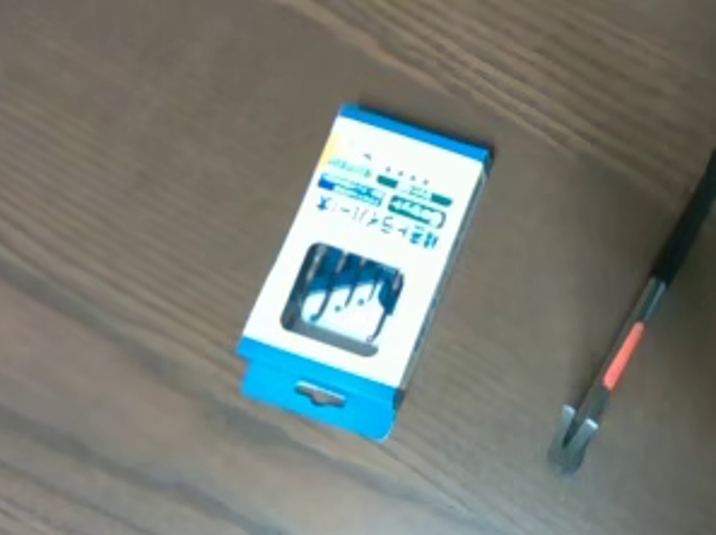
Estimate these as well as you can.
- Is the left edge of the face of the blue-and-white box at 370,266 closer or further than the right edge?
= Further.
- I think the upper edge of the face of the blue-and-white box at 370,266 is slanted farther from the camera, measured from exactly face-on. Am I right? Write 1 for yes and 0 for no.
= 1
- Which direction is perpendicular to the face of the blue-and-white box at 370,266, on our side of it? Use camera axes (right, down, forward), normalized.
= (-0.22, -0.24, -0.95)
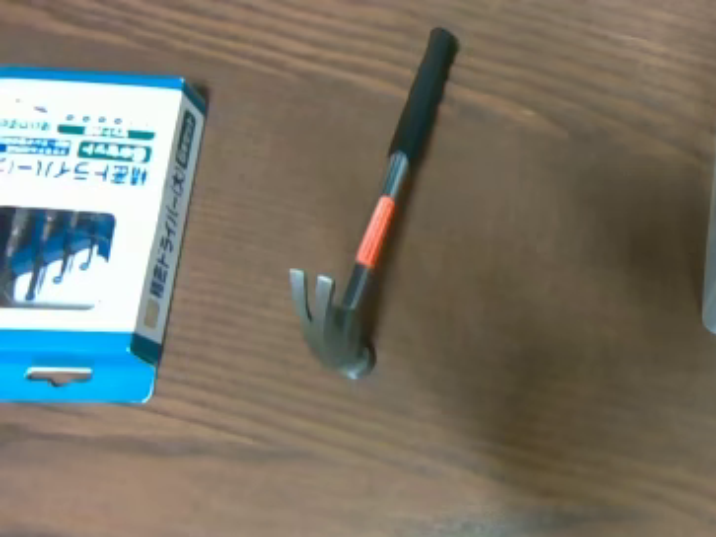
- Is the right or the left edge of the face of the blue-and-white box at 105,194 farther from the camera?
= The left edge.
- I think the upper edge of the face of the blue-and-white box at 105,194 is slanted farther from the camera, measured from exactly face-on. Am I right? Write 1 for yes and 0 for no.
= 1
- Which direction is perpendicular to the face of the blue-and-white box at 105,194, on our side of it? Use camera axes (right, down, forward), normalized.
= (-0.23, -0.37, -0.90)
